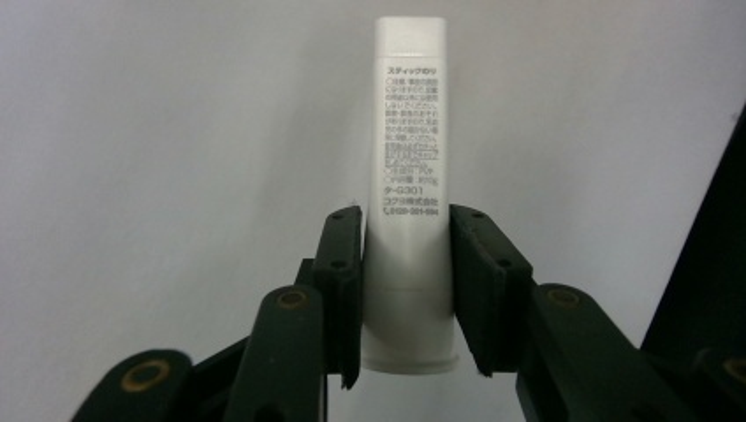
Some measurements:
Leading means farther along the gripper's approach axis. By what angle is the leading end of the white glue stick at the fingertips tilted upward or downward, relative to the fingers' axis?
66 deg up
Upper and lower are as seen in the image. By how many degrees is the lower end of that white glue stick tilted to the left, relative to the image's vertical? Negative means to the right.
1
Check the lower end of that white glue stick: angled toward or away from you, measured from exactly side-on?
Toward
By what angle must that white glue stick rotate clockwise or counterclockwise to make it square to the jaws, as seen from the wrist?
Turn it 2 deg CCW
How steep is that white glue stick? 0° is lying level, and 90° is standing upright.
4 deg
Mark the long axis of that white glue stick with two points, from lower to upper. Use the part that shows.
[403, 373] and [412, 17]
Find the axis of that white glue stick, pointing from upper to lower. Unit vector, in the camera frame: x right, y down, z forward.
x=-0.03, y=0.99, z=-0.11
